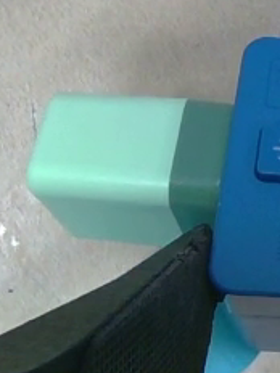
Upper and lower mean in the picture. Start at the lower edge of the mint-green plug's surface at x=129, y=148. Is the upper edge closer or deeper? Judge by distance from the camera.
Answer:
deeper
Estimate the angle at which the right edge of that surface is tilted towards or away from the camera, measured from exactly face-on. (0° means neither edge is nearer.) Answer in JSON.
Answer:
{"direction": "towards", "degrees": 20}
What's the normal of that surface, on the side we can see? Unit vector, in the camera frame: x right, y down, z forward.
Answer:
[-0.30, -0.36, -0.88]
